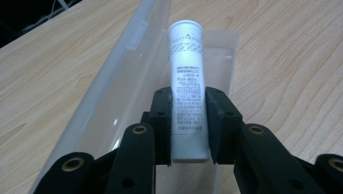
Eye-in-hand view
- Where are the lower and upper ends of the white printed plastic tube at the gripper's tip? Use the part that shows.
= (x=191, y=162) and (x=185, y=20)
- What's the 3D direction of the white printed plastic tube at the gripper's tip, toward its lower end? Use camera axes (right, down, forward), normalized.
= (0.00, 0.94, -0.34)
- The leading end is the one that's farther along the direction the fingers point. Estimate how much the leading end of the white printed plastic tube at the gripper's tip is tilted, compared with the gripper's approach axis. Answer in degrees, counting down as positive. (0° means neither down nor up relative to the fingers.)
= -53
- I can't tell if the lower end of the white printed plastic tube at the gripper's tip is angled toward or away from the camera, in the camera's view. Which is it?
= Toward the camera.
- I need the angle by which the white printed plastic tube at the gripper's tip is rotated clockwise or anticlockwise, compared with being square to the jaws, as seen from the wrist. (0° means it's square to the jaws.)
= 0°.
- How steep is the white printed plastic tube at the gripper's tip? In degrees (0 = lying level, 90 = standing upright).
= 12°.
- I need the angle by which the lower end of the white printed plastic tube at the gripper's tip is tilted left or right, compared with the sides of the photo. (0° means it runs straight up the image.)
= 2° right.
